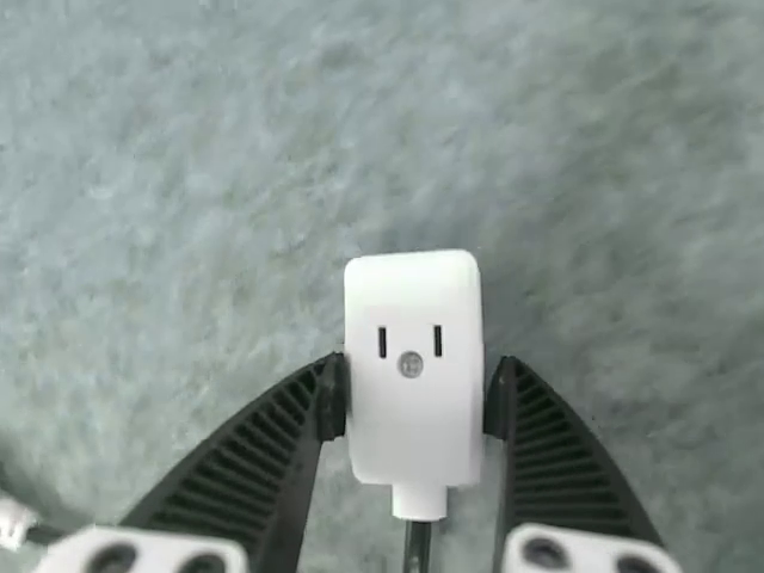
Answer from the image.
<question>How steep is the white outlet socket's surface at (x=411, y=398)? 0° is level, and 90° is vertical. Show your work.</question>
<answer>Normal (right, down, forward): x=-0.25, y=0.04, z=-0.97
Up: x=-0.25, y=-0.14, z=-0.96
Result: 10°</answer>
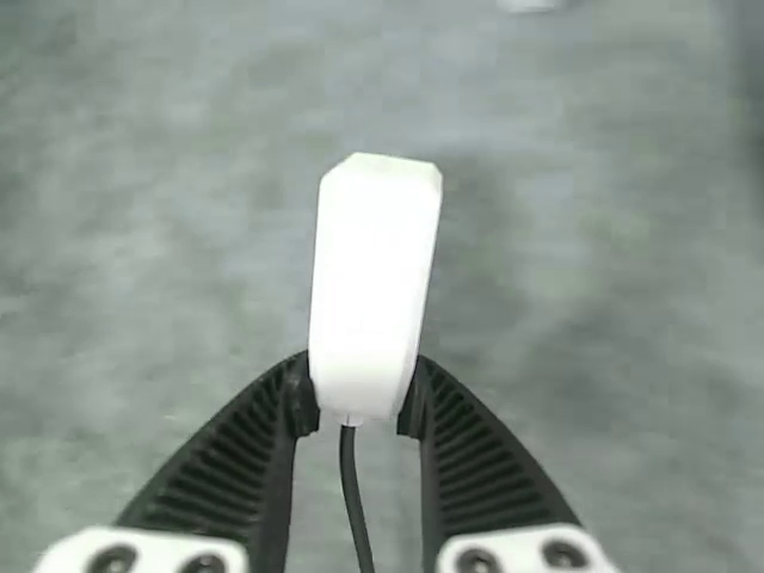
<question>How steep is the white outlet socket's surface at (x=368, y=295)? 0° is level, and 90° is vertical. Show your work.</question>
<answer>Normal (right, down, forward): x=-0.04, y=0.31, z=-0.95
Up: x=0.07, y=0.18, z=-0.98
Result: 10°</answer>
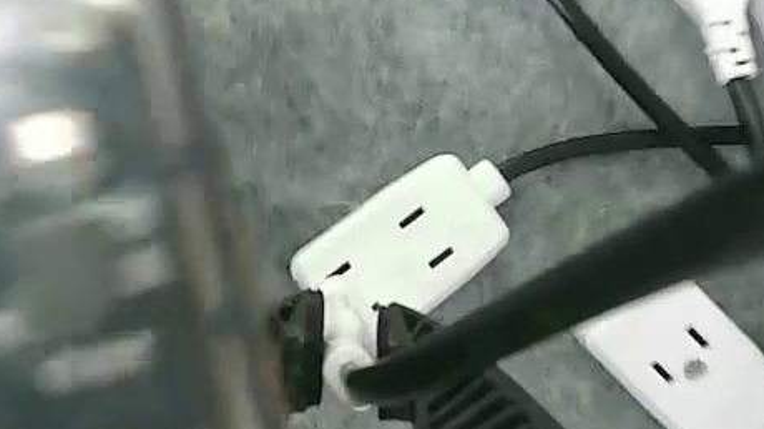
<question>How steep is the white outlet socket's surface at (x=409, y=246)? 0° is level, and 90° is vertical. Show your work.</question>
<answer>Normal (right, down, forward): x=-0.02, y=-0.09, z=-1.00
Up: x=-0.02, y=0.02, z=-1.00
Result: 7°</answer>
